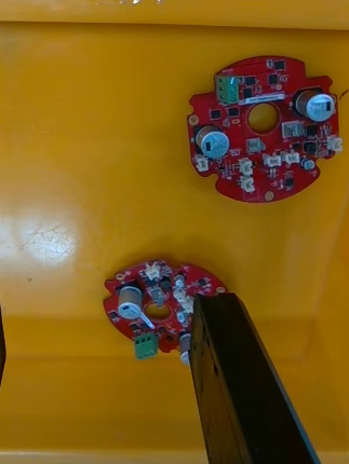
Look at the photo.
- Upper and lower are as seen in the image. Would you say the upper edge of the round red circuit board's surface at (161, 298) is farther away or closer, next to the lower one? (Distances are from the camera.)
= Closer
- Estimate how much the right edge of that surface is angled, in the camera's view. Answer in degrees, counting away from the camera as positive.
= 5
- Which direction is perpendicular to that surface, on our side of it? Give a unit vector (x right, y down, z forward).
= x=0.09, y=0.67, z=-0.74
